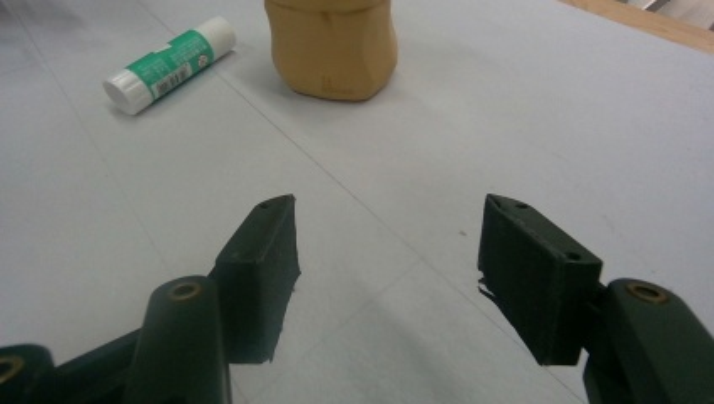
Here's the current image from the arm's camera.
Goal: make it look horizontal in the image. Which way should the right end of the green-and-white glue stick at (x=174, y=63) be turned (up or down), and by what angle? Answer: turn it 32° down
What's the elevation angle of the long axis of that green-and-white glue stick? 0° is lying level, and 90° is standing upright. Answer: 0°
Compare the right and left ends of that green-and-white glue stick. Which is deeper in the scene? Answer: right
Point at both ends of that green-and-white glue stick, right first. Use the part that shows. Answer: (x=232, y=27) and (x=113, y=100)
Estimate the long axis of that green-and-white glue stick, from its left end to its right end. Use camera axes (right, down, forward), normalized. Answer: x=0.50, y=-0.68, z=0.54
